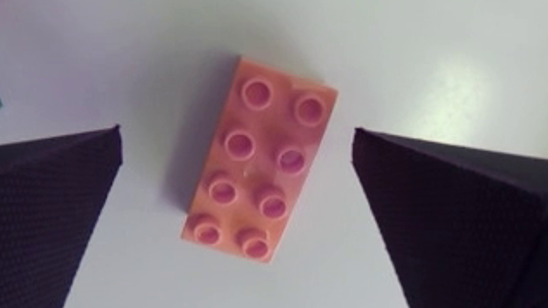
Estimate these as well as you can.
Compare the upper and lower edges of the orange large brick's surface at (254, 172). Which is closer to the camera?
the upper edge
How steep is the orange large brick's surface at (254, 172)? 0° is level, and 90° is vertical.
2°
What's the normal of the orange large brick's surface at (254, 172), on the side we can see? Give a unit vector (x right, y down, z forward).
(0.03, 0.31, -0.95)
